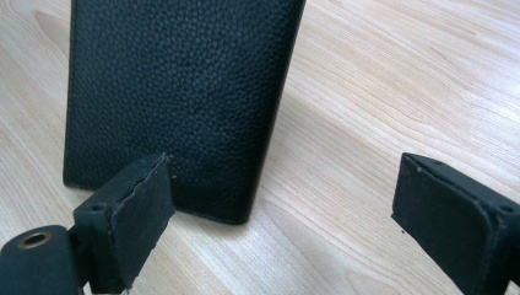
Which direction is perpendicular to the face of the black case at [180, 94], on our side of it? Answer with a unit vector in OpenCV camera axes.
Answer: x=-0.06, y=0.18, z=-0.98
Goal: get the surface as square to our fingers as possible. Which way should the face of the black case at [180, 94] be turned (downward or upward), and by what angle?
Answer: Turn it 7 degrees downward
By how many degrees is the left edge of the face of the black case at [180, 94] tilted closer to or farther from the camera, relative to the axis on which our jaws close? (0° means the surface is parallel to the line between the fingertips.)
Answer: 4 degrees farther from the camera
